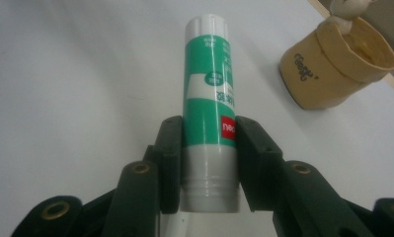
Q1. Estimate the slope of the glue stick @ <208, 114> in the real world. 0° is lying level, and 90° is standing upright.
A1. 7 deg

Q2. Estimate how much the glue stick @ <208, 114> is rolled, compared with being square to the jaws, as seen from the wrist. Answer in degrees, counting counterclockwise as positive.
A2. 0

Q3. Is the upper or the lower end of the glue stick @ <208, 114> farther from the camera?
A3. upper

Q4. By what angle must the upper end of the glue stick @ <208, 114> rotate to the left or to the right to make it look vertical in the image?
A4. turn it 2 deg right

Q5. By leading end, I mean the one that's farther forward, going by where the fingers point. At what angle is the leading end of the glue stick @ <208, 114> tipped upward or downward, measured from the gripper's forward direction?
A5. 51 deg up

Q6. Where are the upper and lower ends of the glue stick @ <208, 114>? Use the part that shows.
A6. <205, 14> and <211, 212>

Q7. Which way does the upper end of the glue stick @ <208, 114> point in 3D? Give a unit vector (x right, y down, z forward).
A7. x=-0.01, y=-0.93, z=0.38

